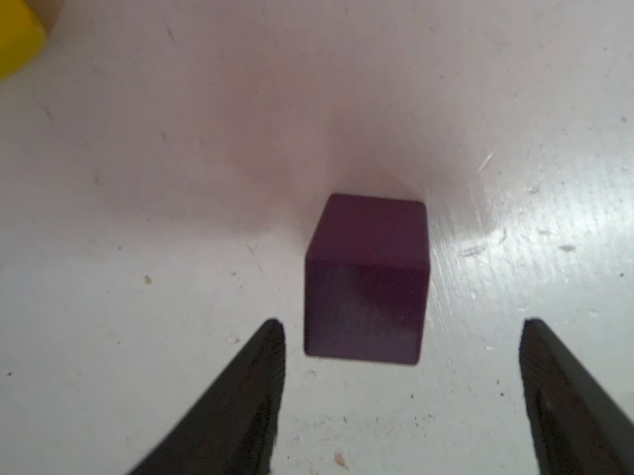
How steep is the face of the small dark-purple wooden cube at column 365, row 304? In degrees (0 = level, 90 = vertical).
2°.

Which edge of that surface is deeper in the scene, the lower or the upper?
Lower.

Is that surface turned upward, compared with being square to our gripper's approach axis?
Yes.

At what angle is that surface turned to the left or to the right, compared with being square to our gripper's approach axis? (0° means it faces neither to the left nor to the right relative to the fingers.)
0°.

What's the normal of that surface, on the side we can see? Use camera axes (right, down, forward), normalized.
x=-0.20, y=0.51, z=-0.84

